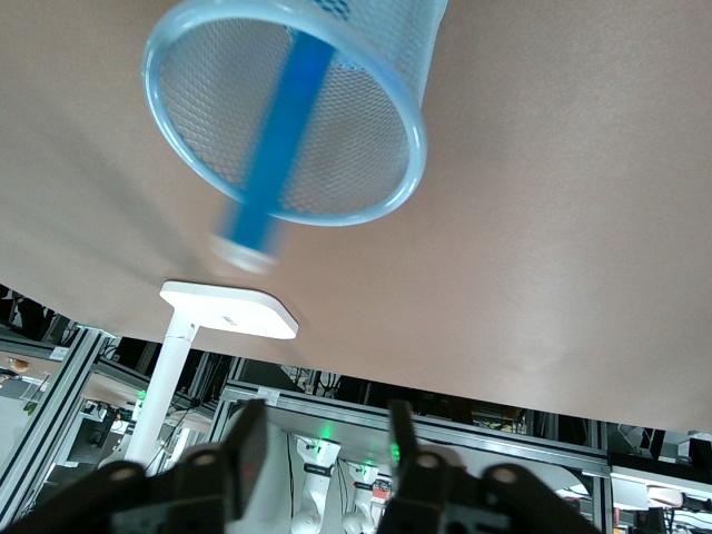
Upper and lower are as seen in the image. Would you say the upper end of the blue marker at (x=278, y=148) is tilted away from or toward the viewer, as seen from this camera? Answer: away
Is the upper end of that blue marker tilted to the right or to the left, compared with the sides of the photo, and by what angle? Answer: 19 deg right
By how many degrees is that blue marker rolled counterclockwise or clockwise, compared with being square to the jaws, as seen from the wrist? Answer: 19 deg CW
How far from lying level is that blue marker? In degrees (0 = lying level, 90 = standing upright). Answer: 67 deg
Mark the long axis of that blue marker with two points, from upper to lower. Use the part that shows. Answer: (x=316, y=39) and (x=243, y=248)
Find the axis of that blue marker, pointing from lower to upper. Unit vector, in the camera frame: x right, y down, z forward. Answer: x=0.30, y=-0.95, z=0.08
